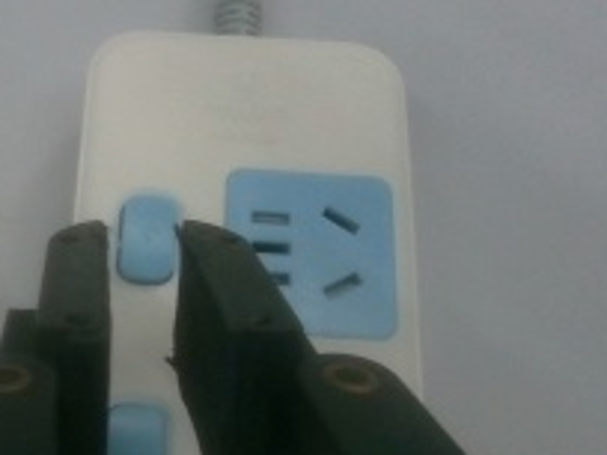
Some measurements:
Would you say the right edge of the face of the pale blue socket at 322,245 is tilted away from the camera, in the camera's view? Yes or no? Yes
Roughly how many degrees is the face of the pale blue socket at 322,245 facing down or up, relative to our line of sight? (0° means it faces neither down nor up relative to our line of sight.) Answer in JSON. {"direction": "up", "degrees": 17}
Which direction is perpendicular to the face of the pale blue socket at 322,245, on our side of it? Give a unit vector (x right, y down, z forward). [0.26, -0.30, -0.92]
